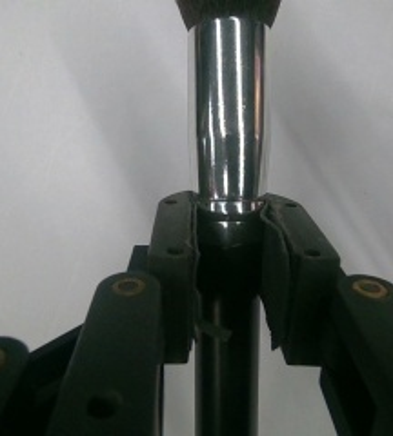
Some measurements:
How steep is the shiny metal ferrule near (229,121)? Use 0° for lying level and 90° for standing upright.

15 degrees.

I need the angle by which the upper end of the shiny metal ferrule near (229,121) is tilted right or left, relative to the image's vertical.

Left by 2 degrees.

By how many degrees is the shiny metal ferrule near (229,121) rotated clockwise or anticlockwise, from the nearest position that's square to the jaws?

Anticlockwise by 3 degrees.

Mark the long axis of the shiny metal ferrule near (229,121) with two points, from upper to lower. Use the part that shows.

(224,17) and (232,215)

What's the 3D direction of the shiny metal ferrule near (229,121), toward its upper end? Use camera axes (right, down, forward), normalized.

x=-0.05, y=-0.99, z=-0.12

